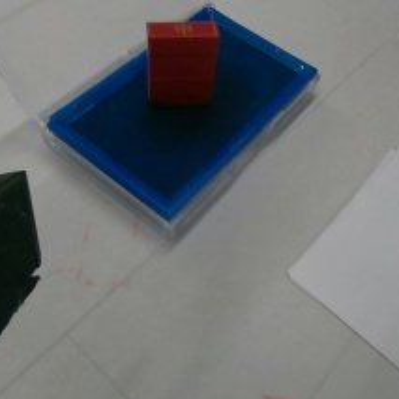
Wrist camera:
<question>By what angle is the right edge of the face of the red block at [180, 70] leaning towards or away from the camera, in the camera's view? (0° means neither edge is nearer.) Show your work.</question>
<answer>Normal (right, down, forward): (0.10, 0.83, -0.55)
Result: Away by 5 degrees.</answer>
